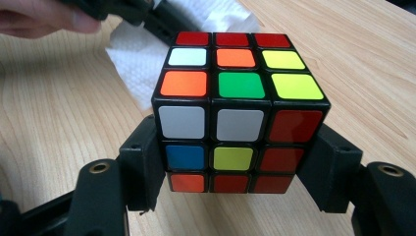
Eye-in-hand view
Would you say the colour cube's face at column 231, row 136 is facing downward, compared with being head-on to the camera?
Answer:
yes
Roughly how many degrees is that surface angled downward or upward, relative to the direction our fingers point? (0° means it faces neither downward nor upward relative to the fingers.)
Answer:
21° down
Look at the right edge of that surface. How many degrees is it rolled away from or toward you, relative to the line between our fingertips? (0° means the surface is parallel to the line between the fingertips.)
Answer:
1° away
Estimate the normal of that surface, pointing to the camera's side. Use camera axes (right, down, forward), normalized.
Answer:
(0.01, 0.63, -0.77)
